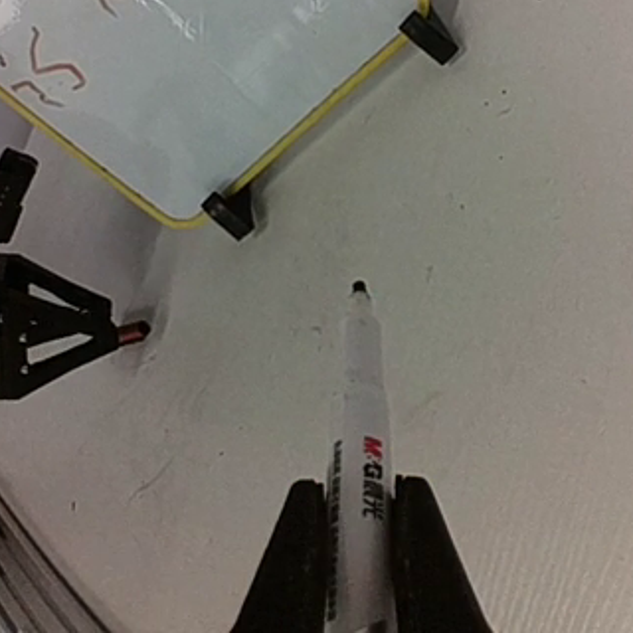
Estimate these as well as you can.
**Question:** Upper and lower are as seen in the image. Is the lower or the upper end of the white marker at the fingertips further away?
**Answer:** Upper.

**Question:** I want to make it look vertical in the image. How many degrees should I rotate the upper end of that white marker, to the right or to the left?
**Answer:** Turn it 1 degree left.

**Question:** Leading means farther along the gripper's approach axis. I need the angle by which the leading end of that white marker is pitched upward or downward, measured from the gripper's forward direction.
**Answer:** 3 degrees down.

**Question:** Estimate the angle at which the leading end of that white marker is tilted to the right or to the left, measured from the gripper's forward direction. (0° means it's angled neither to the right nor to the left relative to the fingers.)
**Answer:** 1 degree right.

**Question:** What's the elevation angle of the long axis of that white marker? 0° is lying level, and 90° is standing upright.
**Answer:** 30 degrees.

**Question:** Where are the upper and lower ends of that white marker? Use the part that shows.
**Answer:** [366, 281] and [359, 632]

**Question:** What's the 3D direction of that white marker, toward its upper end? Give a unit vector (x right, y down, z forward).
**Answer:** x=0.07, y=-0.60, z=0.80

